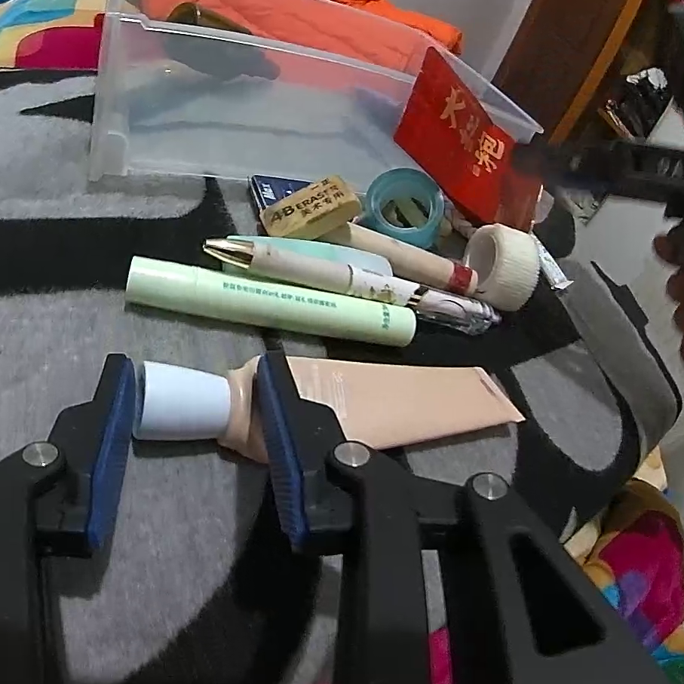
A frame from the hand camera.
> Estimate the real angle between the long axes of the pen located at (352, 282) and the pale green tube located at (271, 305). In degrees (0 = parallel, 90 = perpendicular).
8°
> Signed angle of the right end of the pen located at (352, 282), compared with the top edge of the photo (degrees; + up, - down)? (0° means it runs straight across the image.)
-15
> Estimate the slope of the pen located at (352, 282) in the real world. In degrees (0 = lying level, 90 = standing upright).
6°
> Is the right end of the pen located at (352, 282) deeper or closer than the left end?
deeper
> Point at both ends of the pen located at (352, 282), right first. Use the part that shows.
(499, 321) and (204, 243)
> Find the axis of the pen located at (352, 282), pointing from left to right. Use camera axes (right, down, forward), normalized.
(0.83, 0.17, 0.53)
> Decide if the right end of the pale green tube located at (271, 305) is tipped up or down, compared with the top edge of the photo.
down
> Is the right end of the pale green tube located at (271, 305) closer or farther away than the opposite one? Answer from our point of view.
farther away
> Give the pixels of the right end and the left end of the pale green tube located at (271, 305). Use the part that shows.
(415, 328) and (127, 280)
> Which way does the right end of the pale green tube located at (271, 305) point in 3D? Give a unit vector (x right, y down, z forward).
(0.90, 0.14, 0.41)
